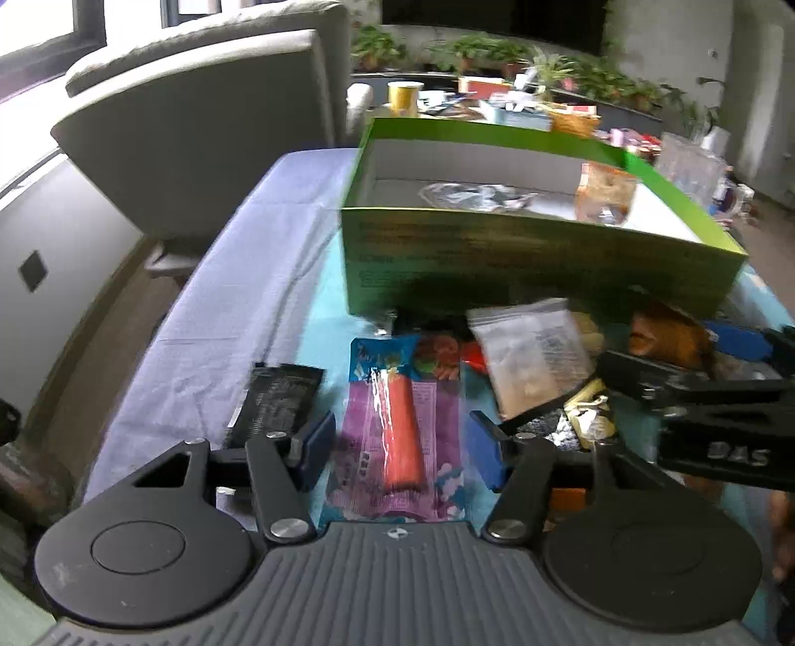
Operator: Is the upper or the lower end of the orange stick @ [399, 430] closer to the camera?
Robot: the lower end
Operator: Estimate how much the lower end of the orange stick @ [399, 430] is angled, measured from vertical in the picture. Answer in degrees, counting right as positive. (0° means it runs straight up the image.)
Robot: 7
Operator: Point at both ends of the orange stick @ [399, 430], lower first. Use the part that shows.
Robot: [407, 491] and [391, 368]
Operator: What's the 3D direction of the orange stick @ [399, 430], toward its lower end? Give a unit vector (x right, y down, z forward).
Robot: x=0.11, y=0.70, z=-0.71
